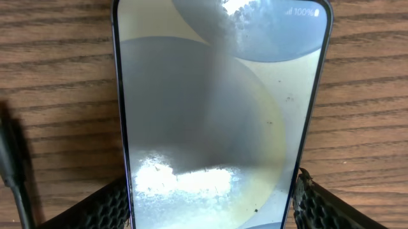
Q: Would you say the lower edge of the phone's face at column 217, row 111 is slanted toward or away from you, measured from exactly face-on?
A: away
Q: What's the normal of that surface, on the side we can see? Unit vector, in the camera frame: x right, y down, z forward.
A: [0.04, 0.30, -0.95]
